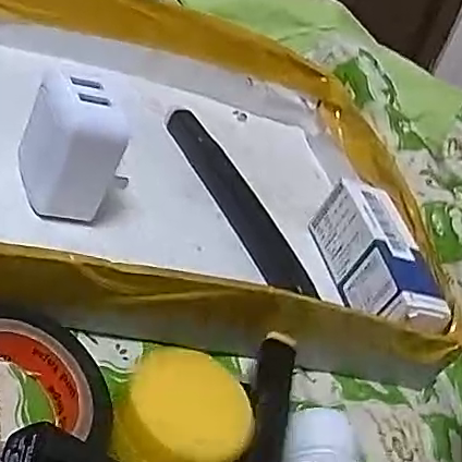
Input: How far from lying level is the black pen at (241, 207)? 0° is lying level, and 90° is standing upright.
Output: 3°
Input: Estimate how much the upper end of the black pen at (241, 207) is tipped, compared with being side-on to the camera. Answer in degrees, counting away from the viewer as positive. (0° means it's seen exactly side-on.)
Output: 31
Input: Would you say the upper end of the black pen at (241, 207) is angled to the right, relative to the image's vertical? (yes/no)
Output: no
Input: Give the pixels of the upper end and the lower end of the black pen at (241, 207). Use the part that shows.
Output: (171, 113) and (304, 305)
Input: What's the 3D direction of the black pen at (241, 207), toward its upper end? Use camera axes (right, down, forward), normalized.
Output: (-0.49, -0.72, 0.49)
